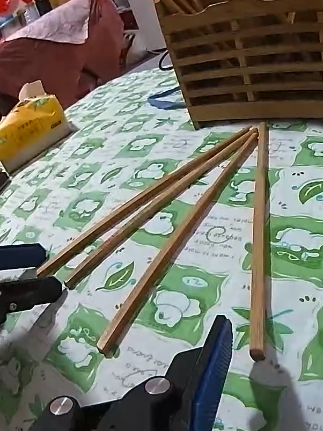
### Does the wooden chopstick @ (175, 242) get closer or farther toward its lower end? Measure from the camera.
Closer.

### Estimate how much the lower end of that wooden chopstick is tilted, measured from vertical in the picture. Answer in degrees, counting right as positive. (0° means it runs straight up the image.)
-36

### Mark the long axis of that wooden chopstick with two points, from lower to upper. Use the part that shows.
(101, 352) and (257, 137)

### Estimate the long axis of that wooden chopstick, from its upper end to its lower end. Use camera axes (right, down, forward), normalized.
[-0.56, 0.68, -0.47]

